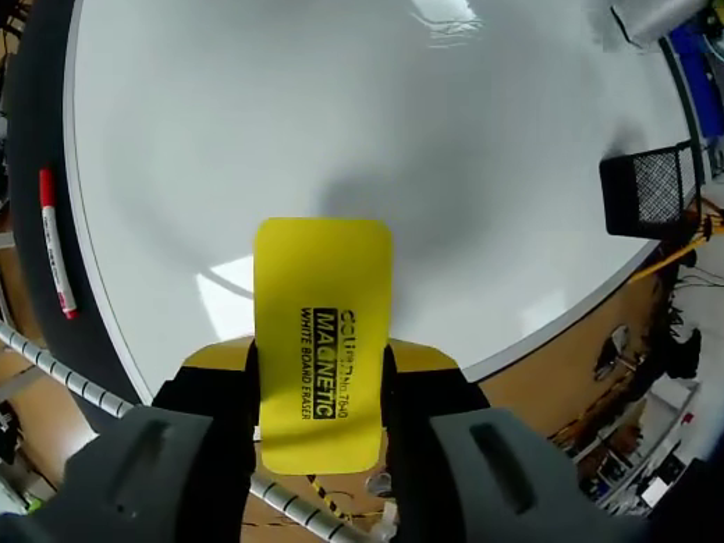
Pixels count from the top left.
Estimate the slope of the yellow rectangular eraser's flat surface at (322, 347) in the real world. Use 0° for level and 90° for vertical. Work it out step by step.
Normal (right, down, forward): x=0.19, y=0.02, z=-0.98
Up: x=0.11, y=0.21, z=-0.97
Result: 11°.
